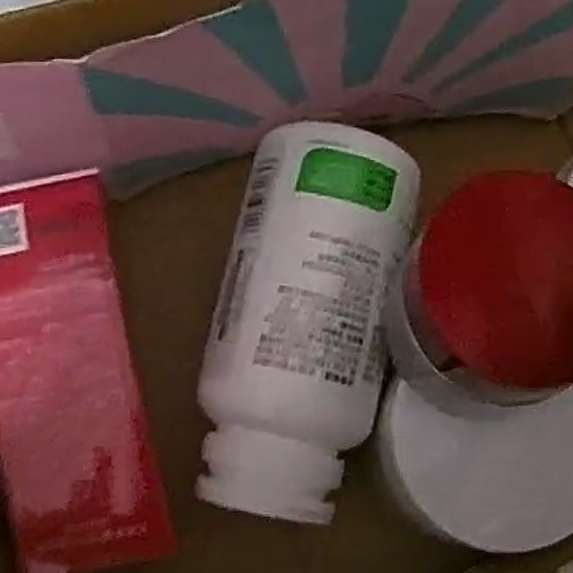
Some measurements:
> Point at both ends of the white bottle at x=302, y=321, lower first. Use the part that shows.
x=261, y=517 and x=343, y=124
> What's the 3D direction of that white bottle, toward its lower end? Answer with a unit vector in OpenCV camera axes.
[-0.21, 0.97, -0.13]
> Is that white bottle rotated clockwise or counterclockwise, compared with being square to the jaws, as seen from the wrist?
clockwise
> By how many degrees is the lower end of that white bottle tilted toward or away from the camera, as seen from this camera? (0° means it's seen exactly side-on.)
toward by 6°
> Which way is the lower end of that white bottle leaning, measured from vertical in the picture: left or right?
left
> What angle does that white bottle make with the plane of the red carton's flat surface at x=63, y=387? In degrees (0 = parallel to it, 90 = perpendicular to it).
5°
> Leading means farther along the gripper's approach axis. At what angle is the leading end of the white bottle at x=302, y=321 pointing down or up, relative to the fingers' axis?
up by 63°
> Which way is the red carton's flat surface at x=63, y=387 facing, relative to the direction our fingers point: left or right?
right
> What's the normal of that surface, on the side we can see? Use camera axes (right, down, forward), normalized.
[0.11, -0.19, -0.98]
